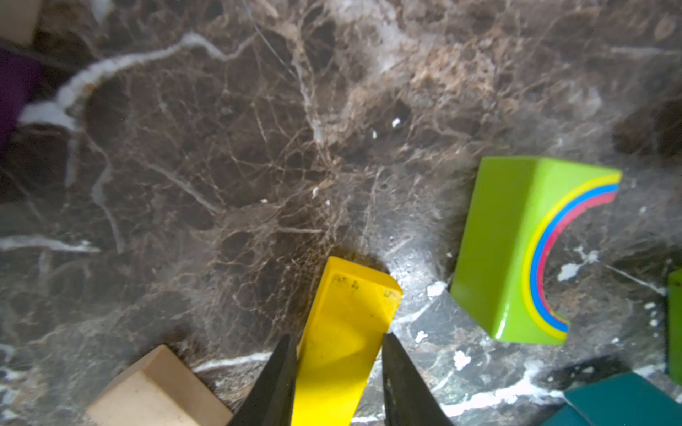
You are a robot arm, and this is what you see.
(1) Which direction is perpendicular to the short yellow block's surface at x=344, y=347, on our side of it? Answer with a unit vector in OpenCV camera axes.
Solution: x=0.09, y=0.19, z=-0.98
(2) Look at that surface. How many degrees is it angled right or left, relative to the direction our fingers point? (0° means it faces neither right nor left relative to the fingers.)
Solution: 5° right
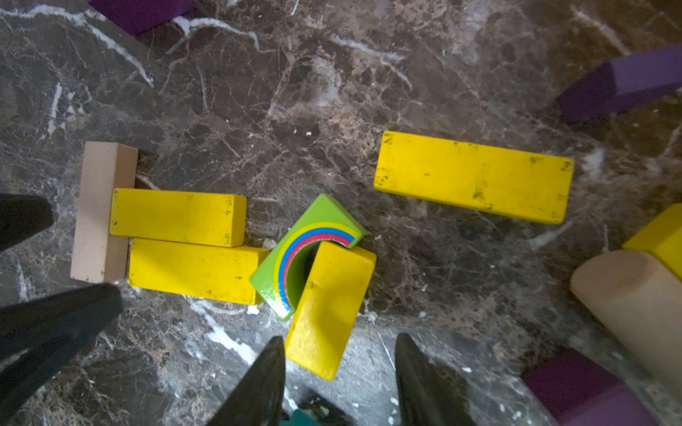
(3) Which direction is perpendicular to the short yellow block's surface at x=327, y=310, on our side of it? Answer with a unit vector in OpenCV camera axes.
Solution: x=-0.17, y=-0.02, z=-0.99
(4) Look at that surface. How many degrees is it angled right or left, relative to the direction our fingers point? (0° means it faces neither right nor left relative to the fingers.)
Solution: 11° left
